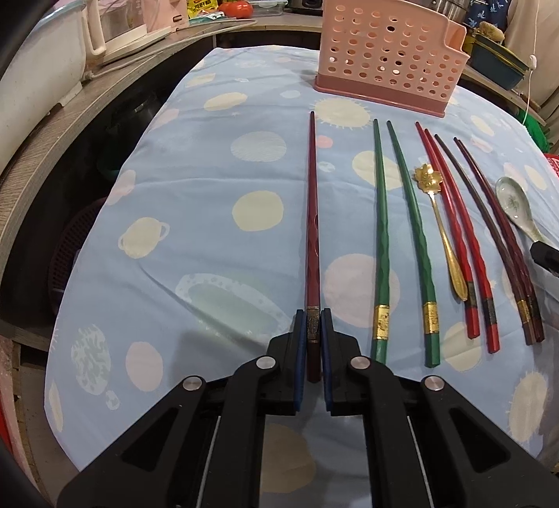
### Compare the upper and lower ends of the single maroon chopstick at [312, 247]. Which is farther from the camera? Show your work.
Ends: upper [311, 111]; lower [313, 382]
Axis, lower to upper (right, down, forward): x=0.06, y=-0.88, z=0.48
Result: Upper.

